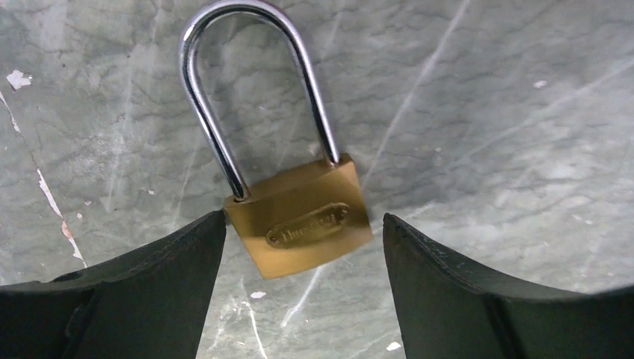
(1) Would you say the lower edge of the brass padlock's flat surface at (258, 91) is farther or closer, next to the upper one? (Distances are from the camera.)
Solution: Farther.
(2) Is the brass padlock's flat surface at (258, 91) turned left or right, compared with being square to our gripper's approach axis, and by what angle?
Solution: Right by 6 deg.
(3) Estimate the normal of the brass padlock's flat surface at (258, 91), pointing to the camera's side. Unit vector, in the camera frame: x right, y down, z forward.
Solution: x=0.09, y=0.50, z=-0.86
